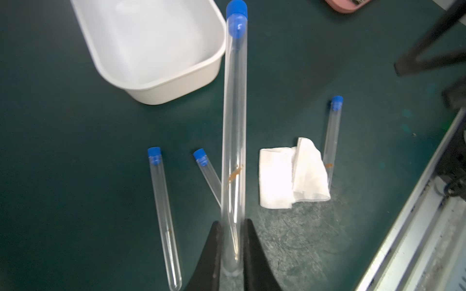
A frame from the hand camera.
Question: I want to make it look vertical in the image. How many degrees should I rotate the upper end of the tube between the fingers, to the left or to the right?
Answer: Turn it to the left by 1°.

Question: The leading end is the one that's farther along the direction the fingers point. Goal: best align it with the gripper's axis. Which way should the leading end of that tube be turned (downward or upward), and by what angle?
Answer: Turn it downward by 55°.

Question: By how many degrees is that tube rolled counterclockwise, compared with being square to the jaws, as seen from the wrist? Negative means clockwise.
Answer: -2

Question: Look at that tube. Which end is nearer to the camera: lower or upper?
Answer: The lower end.

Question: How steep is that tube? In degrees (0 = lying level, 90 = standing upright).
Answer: 8°.

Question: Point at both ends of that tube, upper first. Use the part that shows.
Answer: (237, 0) and (231, 276)

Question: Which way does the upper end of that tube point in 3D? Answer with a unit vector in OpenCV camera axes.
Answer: (0.02, -0.99, 0.11)

